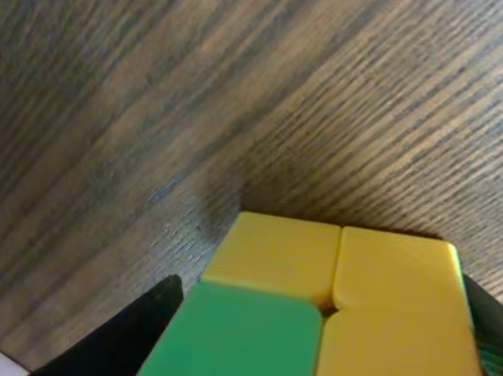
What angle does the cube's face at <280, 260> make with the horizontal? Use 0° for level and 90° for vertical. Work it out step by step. Normal (right, down, forward): x=0.03, y=-0.89, z=-0.46
Up: x=-0.29, y=0.46, z=-0.84
Result: 88 degrees
